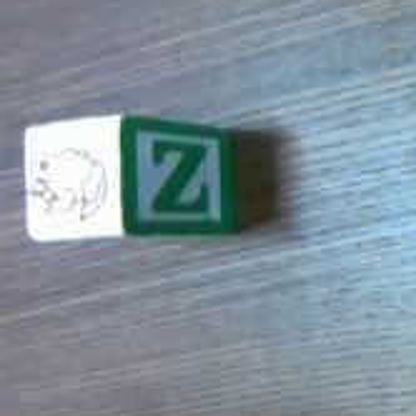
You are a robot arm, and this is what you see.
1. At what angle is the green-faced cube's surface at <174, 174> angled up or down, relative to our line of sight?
Up by 6 degrees.
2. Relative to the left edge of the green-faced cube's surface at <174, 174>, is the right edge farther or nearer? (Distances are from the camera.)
Farther.
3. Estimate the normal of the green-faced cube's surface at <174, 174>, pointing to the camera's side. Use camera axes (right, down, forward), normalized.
(0.64, -0.06, -0.77)
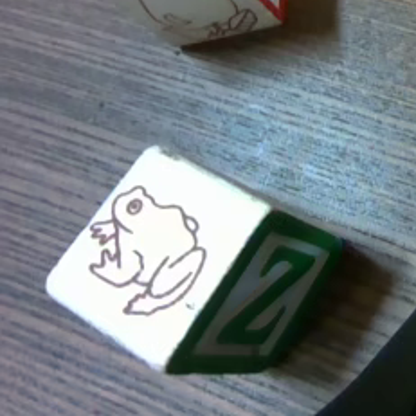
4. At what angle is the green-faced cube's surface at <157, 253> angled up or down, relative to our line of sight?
Up by 15 degrees.
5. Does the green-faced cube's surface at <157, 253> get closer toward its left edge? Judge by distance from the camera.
No.
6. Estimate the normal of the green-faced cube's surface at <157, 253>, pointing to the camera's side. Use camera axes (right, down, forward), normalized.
(-0.58, -0.26, -0.77)
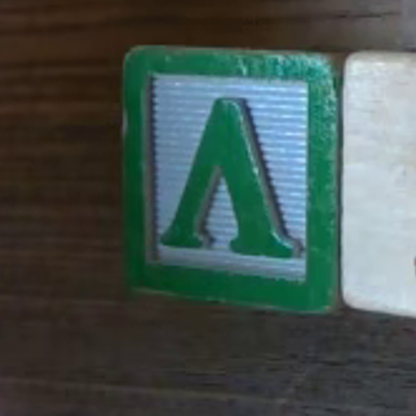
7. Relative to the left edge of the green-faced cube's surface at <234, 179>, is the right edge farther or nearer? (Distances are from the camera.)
Nearer.
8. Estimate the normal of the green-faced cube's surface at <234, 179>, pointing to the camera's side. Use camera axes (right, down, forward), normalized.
(-0.69, 0.13, -0.71)
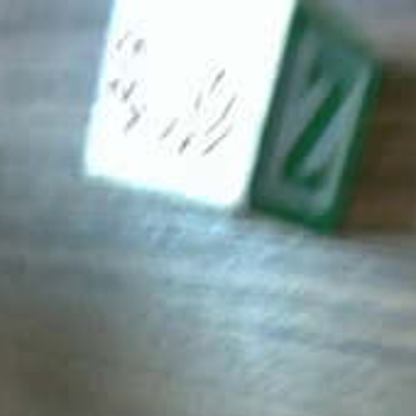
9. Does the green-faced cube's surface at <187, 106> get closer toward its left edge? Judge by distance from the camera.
No.
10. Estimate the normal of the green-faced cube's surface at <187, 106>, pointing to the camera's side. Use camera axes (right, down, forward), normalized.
(-0.53, -0.14, -0.83)
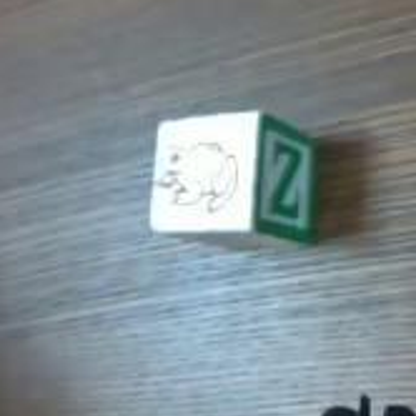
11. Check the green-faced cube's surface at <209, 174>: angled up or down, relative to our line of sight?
Up.
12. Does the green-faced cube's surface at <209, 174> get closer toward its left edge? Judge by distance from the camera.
No.
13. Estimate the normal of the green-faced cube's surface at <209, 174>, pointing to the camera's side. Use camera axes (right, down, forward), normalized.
(-0.57, -0.15, -0.81)
